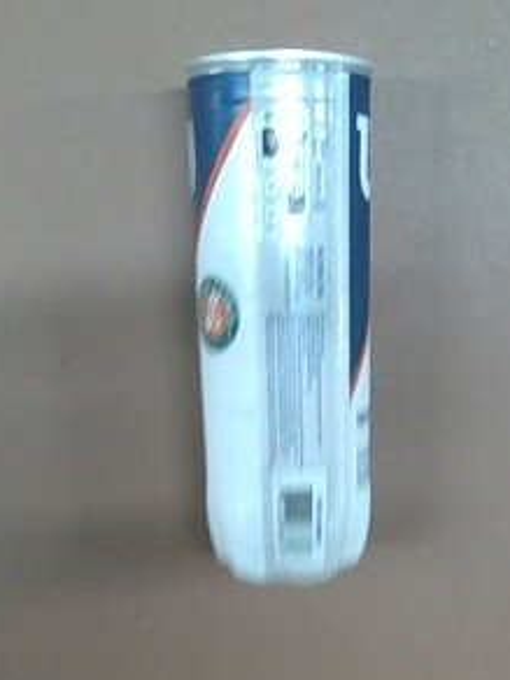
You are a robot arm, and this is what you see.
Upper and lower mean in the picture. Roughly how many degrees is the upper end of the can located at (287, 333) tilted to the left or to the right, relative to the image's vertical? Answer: 2° to the left
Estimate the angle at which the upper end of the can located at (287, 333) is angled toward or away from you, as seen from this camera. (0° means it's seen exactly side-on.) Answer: 7° toward me
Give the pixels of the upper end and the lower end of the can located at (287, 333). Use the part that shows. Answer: (278, 50) and (295, 582)
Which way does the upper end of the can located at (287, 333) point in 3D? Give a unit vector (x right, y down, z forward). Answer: (-0.04, -0.99, -0.12)
